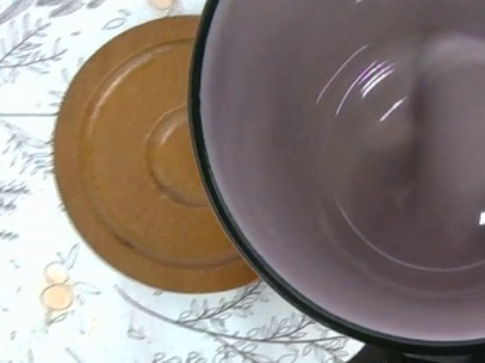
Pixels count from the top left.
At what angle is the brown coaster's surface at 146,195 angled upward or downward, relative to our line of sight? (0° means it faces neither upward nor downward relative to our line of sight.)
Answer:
7° upward
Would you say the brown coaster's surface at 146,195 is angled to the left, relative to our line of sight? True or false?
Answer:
true
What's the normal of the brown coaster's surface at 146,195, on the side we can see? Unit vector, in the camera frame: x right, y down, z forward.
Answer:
[-0.25, -0.14, -0.96]
